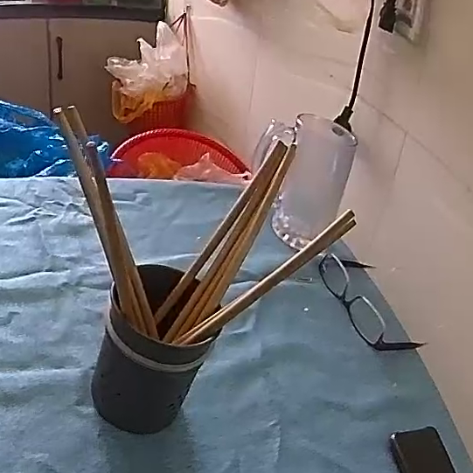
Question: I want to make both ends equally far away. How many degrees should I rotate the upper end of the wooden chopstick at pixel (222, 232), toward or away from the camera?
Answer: turn it 4° away from the camera

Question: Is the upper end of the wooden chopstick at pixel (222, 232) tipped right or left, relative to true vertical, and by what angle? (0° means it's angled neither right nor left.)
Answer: 22° right

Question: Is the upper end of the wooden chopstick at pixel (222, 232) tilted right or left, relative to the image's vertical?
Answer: right

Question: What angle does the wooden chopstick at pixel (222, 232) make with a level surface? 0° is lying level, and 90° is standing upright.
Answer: 58°

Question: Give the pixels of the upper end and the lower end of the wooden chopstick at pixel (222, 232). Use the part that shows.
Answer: (283, 143) and (155, 320)

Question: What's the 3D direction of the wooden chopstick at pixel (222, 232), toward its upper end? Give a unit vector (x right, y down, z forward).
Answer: [0.62, -0.78, -0.05]

